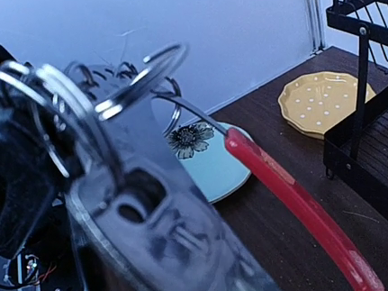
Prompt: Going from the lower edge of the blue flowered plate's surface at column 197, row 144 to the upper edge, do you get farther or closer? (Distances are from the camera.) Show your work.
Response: Normal (right, down, forward): [-0.29, -0.67, -0.68]
Result: Farther

